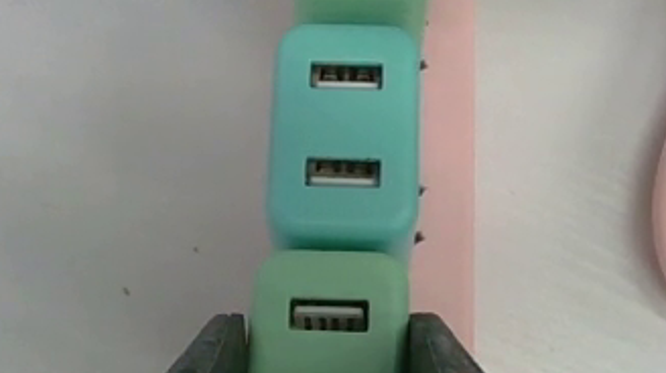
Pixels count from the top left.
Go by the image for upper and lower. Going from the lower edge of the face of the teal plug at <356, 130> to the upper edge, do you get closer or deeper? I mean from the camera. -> deeper
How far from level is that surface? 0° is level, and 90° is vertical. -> 5°
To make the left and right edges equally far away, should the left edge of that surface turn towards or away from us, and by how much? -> 0°
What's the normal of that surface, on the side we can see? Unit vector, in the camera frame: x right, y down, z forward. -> [-0.03, -0.35, -0.93]
